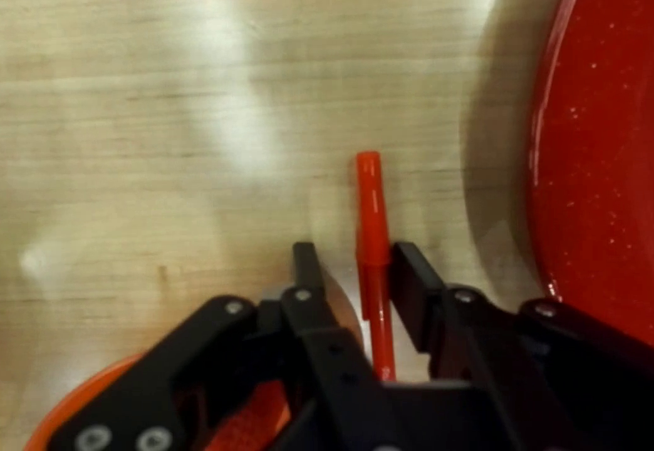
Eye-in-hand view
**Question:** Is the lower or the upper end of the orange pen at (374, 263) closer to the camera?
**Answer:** the upper end

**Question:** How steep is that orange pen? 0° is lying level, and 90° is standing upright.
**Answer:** 1 degree

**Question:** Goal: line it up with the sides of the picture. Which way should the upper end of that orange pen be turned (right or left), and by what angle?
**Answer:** turn it right by 4 degrees

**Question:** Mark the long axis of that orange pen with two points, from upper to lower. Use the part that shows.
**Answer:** (366, 151) and (381, 380)

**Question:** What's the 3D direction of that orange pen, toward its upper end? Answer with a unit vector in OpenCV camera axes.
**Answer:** [-0.09, -0.96, -0.27]

